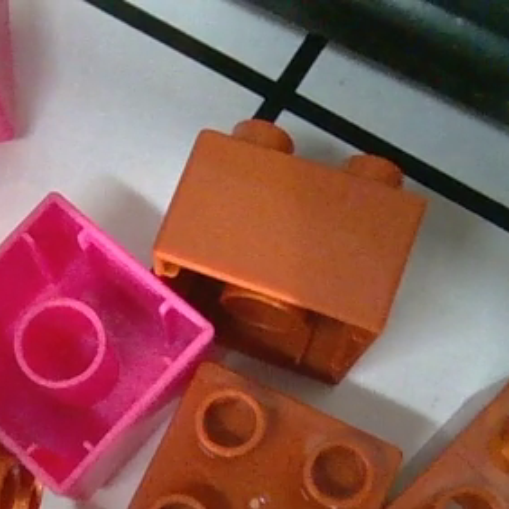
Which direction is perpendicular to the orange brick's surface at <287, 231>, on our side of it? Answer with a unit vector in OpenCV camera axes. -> [0.05, -0.40, -0.91]
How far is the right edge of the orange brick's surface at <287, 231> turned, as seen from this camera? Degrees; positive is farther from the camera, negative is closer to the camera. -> 6
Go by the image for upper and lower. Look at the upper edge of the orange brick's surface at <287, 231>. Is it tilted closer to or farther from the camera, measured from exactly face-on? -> farther
